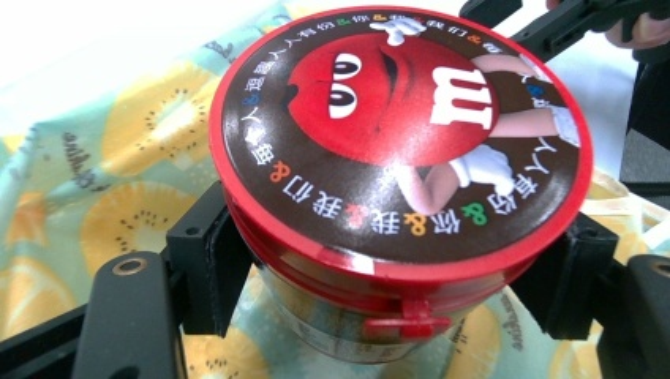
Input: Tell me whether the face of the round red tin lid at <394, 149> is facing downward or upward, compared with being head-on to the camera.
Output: up
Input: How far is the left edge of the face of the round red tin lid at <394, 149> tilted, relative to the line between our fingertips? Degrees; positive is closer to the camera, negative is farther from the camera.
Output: 1
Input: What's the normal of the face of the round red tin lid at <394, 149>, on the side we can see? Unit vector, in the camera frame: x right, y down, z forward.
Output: [0.03, -0.52, -0.85]
